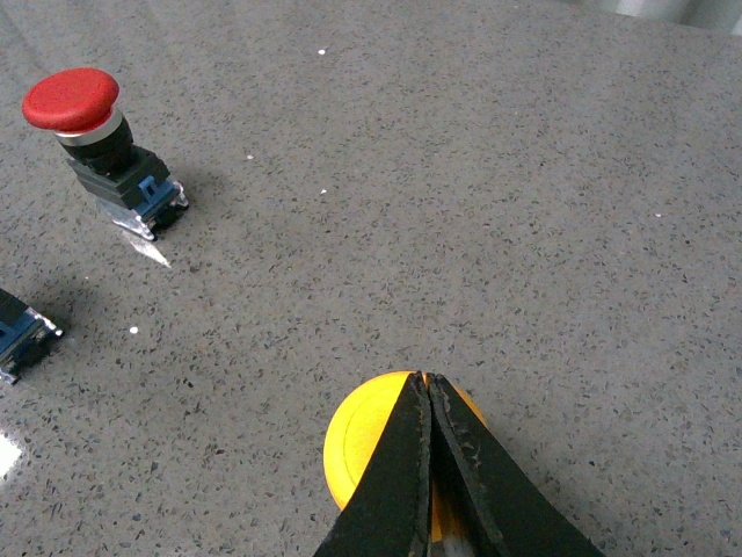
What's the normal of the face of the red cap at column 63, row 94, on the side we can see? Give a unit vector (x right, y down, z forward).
x=-0.02, y=-0.54, z=-0.84

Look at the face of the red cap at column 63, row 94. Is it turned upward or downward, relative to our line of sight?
Upward

